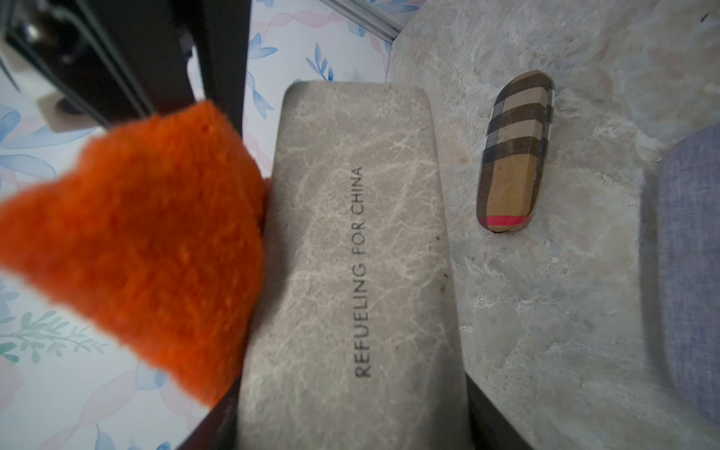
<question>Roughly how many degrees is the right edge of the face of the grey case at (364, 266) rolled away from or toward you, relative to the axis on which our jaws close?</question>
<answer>2 deg away</answer>
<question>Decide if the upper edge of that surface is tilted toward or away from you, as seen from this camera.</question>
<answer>away</answer>
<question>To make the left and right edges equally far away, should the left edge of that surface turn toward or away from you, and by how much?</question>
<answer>turn it 4 deg away from me</answer>
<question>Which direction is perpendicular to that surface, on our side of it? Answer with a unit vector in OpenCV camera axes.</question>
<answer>x=0.06, y=-0.48, z=-0.88</answer>
